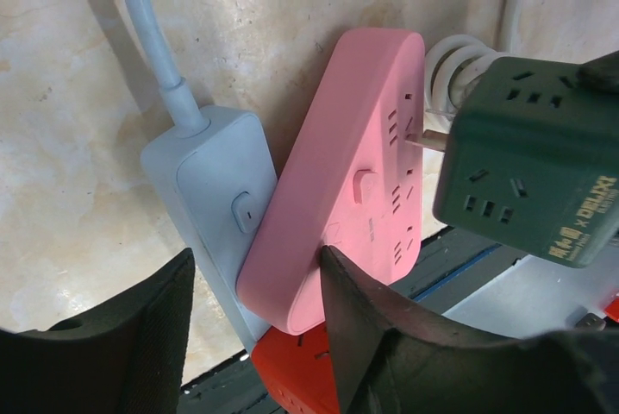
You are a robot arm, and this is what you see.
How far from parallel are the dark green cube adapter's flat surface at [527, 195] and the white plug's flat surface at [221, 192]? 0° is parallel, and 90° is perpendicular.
83 degrees
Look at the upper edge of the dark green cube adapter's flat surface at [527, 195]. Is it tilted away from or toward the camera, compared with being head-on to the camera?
Toward
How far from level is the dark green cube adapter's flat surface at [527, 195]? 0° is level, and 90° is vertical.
66 degrees
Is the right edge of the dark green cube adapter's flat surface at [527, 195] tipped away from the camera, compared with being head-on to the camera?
No
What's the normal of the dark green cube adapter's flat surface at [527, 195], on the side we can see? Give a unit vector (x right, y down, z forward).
[-0.55, 0.59, -0.60]
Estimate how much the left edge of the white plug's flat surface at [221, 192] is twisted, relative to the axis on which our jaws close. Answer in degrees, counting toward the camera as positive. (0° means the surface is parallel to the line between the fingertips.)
43
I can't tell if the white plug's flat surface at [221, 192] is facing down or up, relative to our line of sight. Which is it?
Down
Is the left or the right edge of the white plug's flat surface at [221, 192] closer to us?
Left
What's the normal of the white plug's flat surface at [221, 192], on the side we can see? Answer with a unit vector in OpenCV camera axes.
[0.76, 0.34, -0.56]
